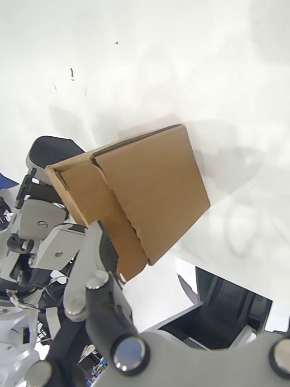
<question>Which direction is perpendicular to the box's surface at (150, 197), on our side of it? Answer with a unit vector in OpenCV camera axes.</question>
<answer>(0.63, 0.04, -0.78)</answer>
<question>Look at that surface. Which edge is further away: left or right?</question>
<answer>the right edge</answer>
